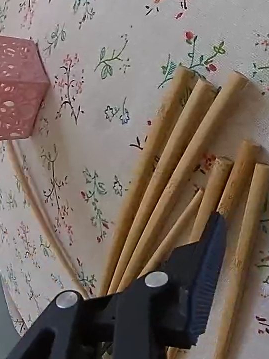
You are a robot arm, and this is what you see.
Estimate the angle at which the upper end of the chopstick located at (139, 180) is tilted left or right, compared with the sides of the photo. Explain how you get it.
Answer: Ends: upper (188, 69); lower (102, 295)
Result: right by 21°
